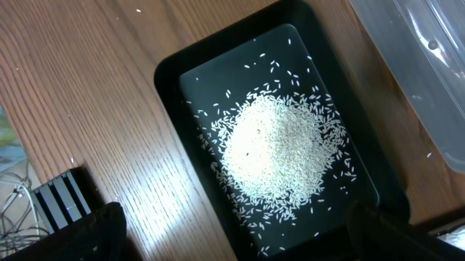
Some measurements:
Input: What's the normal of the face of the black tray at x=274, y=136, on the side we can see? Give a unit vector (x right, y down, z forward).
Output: [-0.06, 0.00, -1.00]
